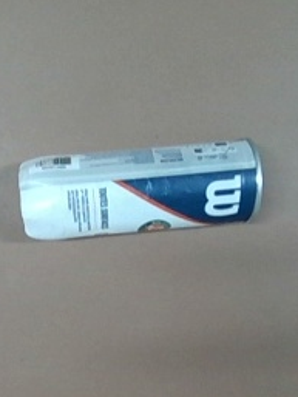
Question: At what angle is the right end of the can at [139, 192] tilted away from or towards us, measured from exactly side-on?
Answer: 6° away

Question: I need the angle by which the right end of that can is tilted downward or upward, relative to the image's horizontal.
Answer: 5° up

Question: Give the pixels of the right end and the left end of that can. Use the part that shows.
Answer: [262, 181] and [20, 202]

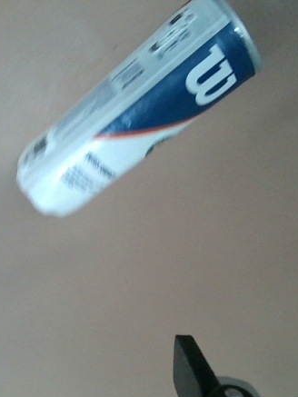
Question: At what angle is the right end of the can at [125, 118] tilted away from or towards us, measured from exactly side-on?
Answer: 12° towards

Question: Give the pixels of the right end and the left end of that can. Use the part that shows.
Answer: [239, 19] and [29, 200]

